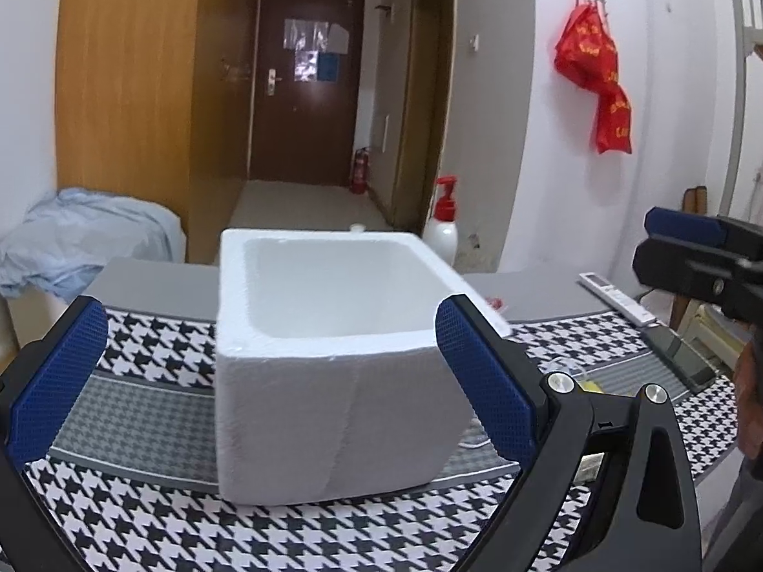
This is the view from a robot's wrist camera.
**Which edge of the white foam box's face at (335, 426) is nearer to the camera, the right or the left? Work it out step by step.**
Normal (right, down, forward): (0.35, 0.49, -0.80)
Result: left

